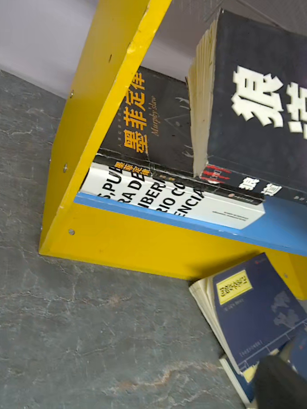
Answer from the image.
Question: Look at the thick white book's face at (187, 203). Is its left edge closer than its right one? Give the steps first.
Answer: Normal (right, down, forward): x=0.12, y=0.81, z=-0.57
Result: Yes.

